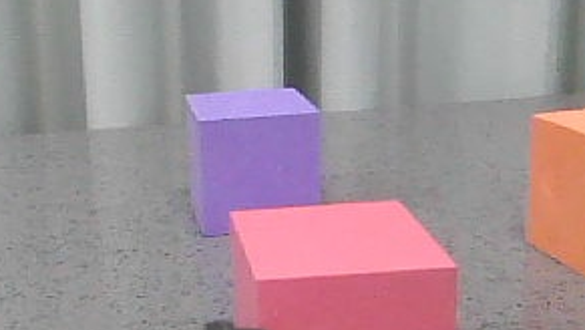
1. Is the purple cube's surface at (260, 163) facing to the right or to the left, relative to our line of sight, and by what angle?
12 degrees to the right.
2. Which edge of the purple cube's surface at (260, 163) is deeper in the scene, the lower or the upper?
The lower edge.
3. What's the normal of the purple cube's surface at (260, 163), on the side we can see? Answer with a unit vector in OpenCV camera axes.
x=0.23, y=0.29, z=-0.93
